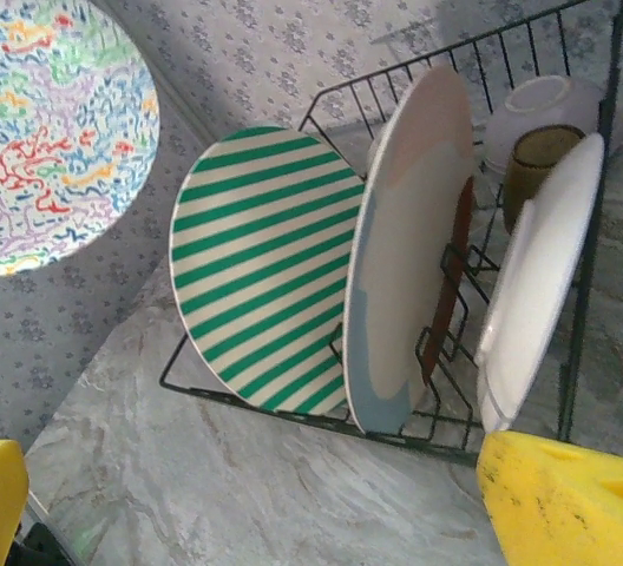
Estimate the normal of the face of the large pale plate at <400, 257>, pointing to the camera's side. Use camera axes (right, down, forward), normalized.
x=0.87, y=0.17, z=-0.46

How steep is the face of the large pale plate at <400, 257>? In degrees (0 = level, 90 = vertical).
76 degrees

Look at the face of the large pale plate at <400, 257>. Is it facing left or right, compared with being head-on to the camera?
right

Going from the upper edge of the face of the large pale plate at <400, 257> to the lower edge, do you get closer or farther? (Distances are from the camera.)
farther

